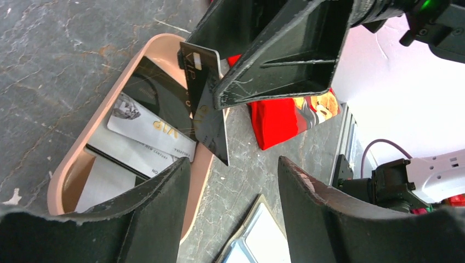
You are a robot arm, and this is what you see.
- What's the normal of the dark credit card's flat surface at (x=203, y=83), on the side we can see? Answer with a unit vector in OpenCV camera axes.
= [-0.78, 0.31, -0.55]
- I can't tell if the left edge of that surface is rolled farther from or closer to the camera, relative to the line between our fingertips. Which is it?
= farther
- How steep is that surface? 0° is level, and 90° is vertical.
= 76 degrees
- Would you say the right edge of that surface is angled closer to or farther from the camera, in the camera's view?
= closer
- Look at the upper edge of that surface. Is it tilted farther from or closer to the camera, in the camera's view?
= closer
